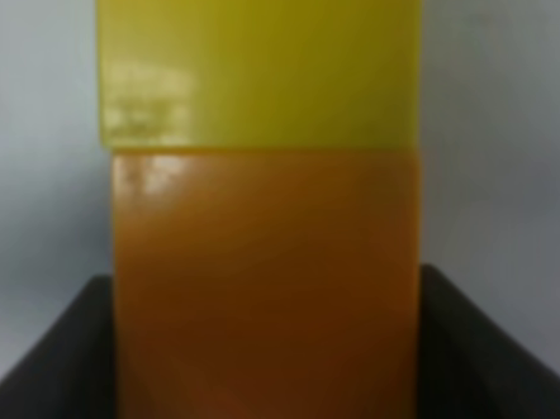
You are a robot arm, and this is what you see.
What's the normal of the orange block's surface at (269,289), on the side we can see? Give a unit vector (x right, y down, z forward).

x=0.06, y=0.20, z=-0.98

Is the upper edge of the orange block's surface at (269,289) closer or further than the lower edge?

closer

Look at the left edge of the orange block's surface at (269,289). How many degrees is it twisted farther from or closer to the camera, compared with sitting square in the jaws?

1 deg farther from the camera

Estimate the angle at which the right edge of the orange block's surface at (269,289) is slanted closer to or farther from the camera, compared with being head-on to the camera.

2 deg farther from the camera

